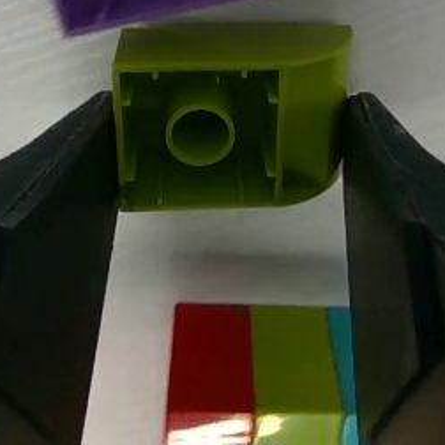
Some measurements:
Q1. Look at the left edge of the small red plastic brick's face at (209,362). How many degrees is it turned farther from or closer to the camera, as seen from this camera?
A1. 0°

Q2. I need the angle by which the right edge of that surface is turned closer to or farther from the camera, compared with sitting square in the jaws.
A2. 2° farther from the camera

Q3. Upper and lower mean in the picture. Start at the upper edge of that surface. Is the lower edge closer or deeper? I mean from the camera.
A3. closer

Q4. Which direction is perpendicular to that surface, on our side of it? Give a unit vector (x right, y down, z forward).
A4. (0.01, -0.78, -0.62)

